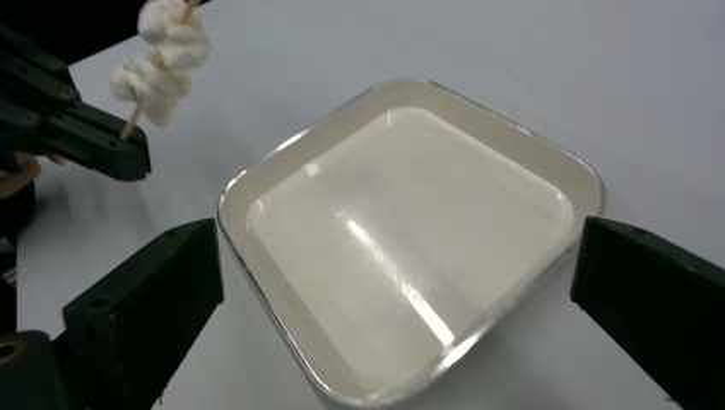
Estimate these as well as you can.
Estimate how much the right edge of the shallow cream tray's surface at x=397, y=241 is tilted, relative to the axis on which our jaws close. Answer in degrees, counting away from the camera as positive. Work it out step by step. Normal (right, down, forward): (-0.22, -0.61, -0.76)
Line between the fingertips: (1.00, 0.01, 0.01)
Result: -13
